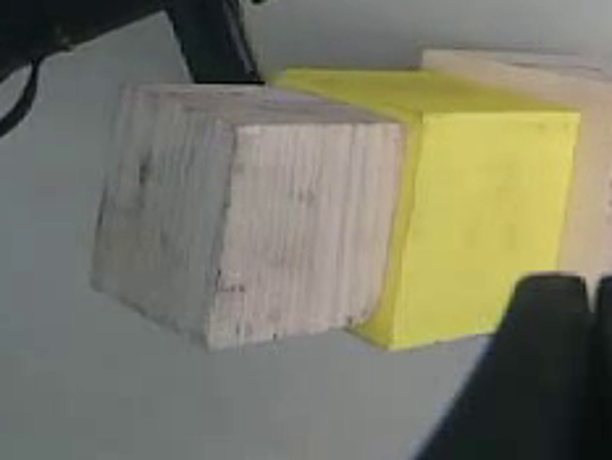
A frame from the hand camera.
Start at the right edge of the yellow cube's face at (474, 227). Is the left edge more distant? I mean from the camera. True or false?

false

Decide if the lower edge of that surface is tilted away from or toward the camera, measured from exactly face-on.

away from the camera

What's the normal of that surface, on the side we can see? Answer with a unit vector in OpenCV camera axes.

x=0.62, y=0.15, z=-0.77

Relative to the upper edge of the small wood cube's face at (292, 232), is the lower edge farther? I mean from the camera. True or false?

true

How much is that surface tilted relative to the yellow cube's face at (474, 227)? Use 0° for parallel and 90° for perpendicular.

3°

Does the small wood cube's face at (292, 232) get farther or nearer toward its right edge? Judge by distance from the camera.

farther

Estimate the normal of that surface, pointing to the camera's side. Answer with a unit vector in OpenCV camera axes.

x=0.61, y=0.19, z=-0.77

